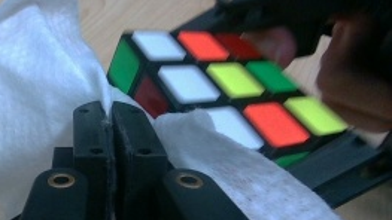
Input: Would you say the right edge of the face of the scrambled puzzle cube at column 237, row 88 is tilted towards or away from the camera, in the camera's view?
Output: Away from the camera.
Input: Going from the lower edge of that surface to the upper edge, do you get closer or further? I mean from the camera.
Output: Further.
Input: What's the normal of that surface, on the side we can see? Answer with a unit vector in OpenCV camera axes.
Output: (0.42, -0.68, -0.61)
